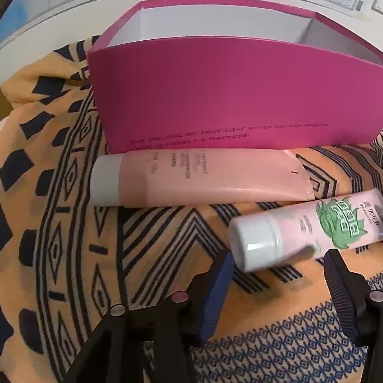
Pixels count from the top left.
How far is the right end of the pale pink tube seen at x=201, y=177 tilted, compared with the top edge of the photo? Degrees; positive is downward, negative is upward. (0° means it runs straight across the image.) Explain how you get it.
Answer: Ends: right x=314, y=177; left x=89, y=181
Result: -1
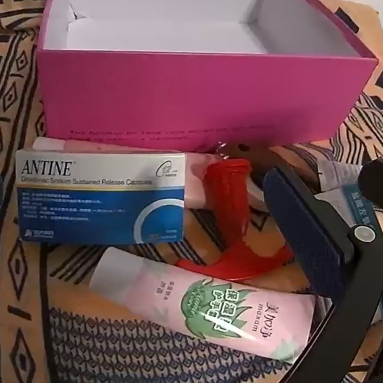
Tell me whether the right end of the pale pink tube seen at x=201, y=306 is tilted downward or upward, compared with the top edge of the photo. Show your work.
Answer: Ends: right x=312, y=327; left x=95, y=268
Result: down
